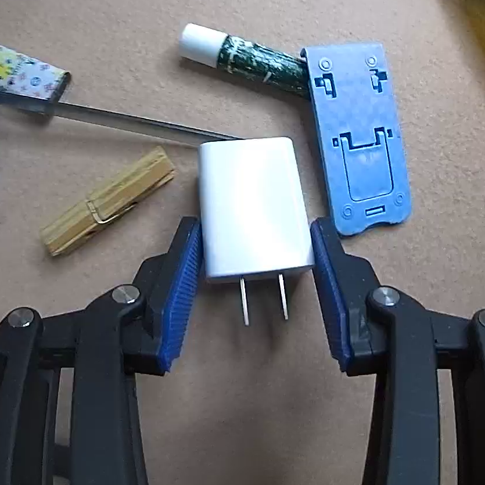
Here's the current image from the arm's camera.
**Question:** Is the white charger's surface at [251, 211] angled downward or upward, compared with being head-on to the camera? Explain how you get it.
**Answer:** Normal (right, down, forward): x=0.03, y=-0.18, z=-0.98
Result: Upward.

